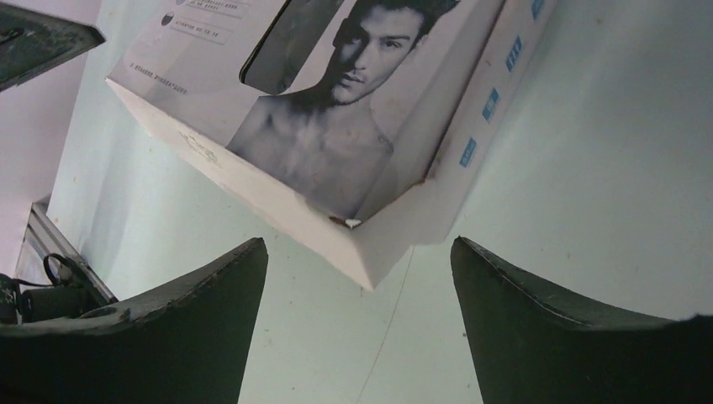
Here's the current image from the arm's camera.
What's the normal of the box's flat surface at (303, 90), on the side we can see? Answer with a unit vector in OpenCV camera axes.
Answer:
(-0.43, -0.31, -0.85)
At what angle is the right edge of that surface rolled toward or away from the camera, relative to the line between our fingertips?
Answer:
toward by 25 deg
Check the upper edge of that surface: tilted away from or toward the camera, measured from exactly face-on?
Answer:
away
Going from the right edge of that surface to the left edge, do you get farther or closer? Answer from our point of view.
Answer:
farther
